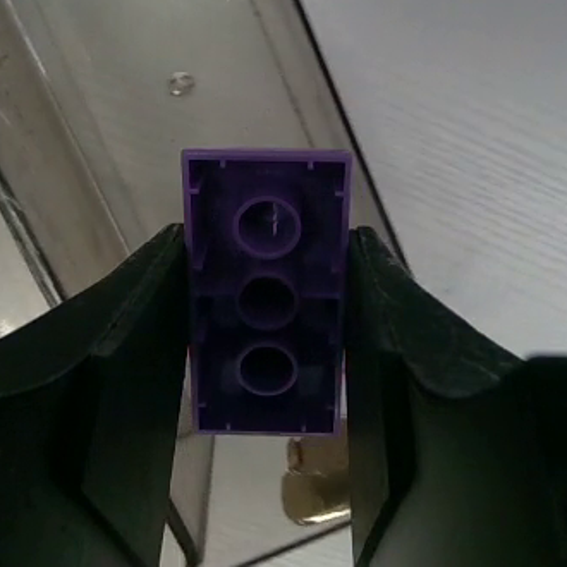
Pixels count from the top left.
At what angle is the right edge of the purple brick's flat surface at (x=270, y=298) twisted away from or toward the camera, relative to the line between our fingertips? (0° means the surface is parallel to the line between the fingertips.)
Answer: Away from the camera by 1 degree.
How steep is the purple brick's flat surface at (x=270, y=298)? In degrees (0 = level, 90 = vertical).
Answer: 6 degrees.
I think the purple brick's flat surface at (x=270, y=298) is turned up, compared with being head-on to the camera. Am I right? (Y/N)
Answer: N
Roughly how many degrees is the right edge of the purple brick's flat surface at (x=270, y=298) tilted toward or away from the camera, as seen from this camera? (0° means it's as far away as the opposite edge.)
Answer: Toward the camera by 1 degree.
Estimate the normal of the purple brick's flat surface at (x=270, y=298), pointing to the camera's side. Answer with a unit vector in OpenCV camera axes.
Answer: (0.00, 0.27, -0.96)
